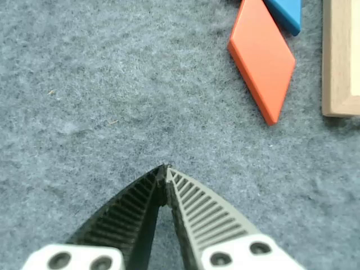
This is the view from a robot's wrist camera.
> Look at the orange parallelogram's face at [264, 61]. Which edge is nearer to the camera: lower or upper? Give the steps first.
Normal (right, down, forward): x=-0.05, y=-0.08, z=-1.00
Result: The lower edge
